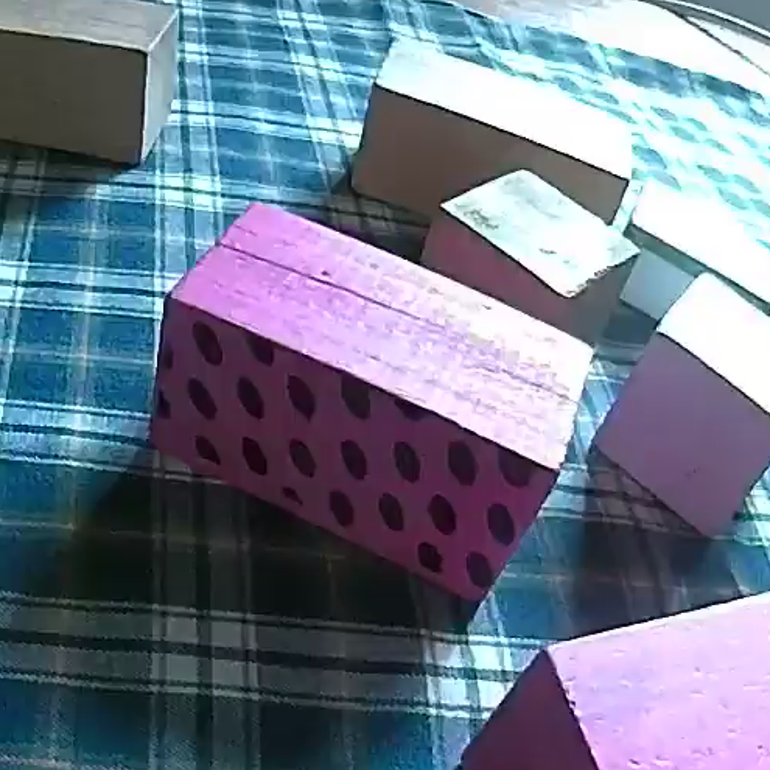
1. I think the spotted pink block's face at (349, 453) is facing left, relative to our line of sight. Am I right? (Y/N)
Y
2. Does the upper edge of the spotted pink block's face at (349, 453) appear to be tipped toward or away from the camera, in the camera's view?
toward
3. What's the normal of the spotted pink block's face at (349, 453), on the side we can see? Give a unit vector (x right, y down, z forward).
(-0.30, 0.55, -0.78)
